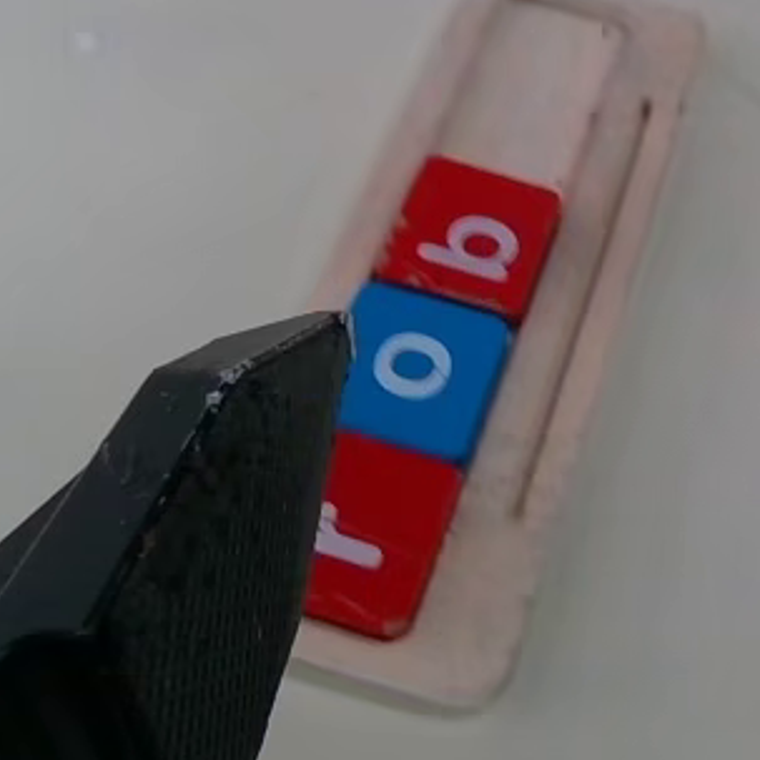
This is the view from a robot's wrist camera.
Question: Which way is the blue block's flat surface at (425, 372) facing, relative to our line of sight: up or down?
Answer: Up

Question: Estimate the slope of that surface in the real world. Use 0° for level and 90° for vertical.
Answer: 1°

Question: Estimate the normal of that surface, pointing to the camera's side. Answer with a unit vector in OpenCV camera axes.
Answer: (-0.07, -0.43, -0.90)

